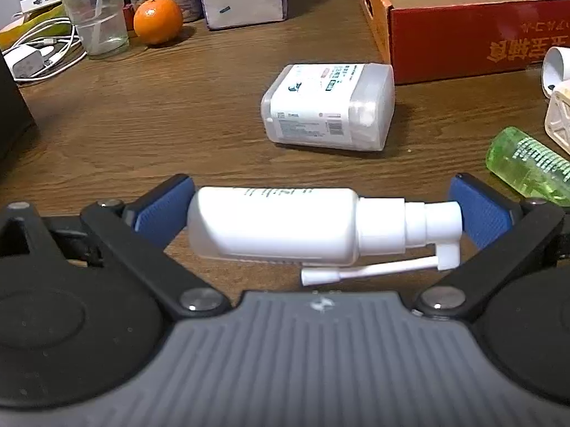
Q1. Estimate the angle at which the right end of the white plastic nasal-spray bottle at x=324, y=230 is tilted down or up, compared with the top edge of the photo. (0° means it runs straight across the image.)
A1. Down by 4 degrees.

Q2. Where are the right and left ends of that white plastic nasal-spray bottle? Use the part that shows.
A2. x=461, y=234 and x=188, y=216

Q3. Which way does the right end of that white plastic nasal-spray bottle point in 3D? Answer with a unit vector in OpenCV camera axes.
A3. (0.99, 0.08, -0.13)

